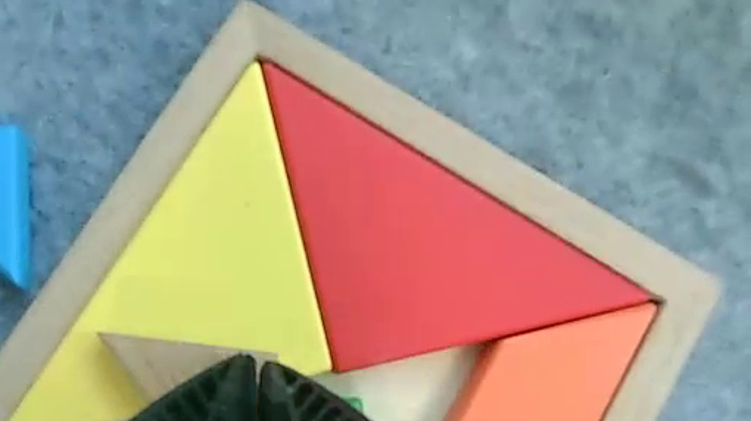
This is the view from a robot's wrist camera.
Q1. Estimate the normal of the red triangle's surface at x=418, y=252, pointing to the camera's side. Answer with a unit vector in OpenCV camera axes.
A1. [0.17, -0.23, -0.96]

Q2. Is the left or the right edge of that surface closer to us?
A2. Left

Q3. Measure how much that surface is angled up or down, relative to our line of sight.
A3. 10 deg up

